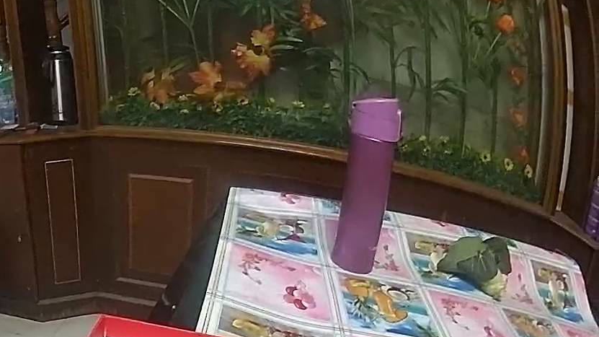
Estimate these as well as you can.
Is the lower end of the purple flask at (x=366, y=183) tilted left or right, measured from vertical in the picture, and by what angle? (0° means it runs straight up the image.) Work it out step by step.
Ends: lower (x=350, y=271); upper (x=373, y=93)
Result: 7 deg left
